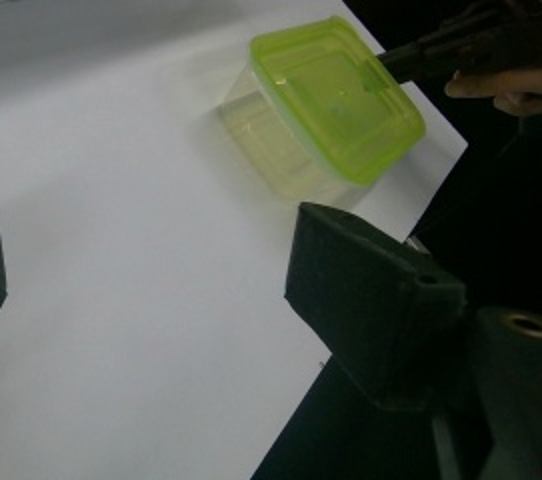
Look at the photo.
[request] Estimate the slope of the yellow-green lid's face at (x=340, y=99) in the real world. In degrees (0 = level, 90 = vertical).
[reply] 1 degree
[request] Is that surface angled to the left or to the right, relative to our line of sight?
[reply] to the right
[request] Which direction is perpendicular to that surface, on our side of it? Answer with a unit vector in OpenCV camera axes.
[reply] x=0.68, y=-0.41, z=-0.61
